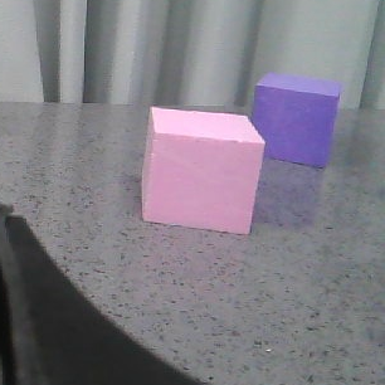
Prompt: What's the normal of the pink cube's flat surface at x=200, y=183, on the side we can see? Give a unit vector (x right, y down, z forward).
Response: [0.07, 0.38, -0.92]

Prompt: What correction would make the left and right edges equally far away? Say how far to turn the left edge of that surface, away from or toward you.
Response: Turn it away from me by 5°.

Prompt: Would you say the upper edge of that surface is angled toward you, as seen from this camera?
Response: Yep.

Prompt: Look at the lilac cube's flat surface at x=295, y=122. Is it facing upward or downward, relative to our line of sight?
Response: Down.

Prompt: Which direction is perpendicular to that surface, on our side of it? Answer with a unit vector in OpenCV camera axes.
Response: [-0.27, 0.32, -0.91]

